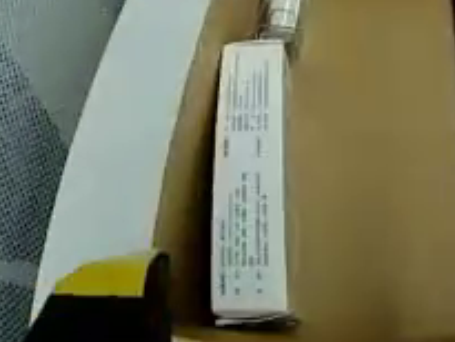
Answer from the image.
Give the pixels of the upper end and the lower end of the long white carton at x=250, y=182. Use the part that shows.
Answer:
x=255, y=39 and x=251, y=324
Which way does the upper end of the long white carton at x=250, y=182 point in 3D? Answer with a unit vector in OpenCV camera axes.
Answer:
(0.05, -0.93, 0.36)
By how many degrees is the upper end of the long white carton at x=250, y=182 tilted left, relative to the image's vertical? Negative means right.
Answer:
-1
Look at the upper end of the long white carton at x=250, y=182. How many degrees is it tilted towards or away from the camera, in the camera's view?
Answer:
Away by 22°.
